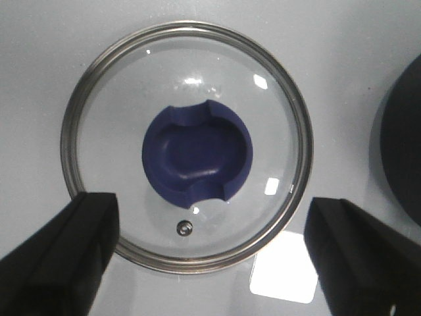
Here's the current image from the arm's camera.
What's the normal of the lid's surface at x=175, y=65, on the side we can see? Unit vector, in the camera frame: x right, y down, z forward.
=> x=0.11, y=0.06, z=-0.99
